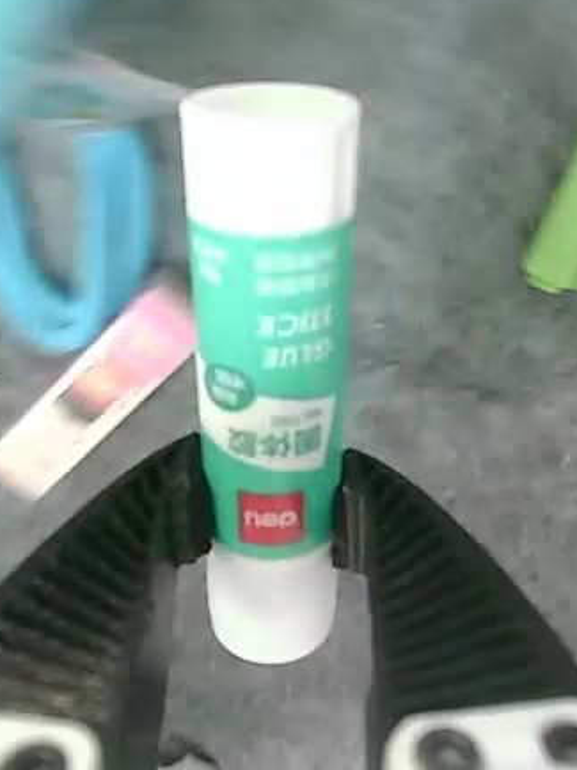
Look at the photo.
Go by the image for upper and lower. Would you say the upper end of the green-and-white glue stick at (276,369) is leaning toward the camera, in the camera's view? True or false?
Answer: true
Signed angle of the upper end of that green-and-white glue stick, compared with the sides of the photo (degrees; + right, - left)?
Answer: 1
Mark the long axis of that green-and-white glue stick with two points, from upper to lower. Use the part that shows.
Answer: (280,82) and (271,664)
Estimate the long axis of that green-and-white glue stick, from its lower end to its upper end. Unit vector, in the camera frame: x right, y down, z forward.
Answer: (0.02, -0.81, -0.58)
